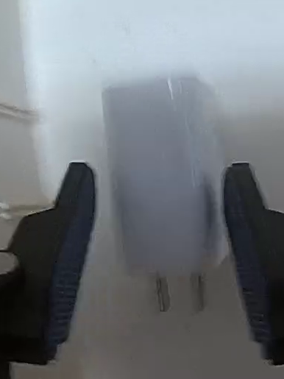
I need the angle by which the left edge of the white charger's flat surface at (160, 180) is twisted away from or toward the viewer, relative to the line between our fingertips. 12° away.
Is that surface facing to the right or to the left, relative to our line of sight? Left.
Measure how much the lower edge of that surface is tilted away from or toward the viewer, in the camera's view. 0°.
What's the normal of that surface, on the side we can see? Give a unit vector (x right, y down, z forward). (-0.23, 0.02, -0.97)
